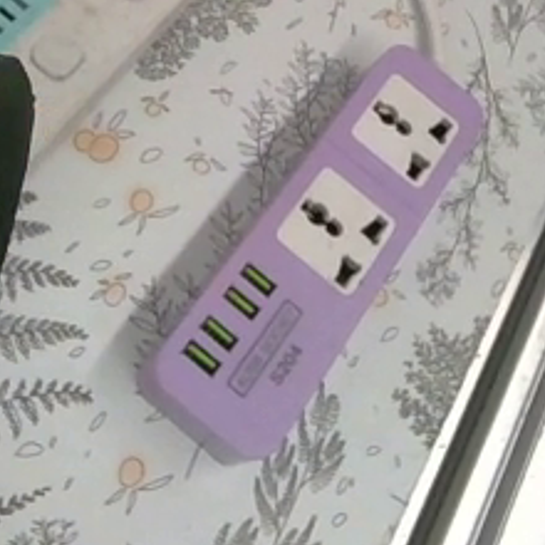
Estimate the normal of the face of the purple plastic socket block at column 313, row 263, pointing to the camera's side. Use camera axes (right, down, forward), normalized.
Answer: [0.27, -0.19, -0.94]
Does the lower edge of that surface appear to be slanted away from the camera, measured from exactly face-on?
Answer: No
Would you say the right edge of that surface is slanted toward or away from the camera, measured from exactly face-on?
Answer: Away from the camera
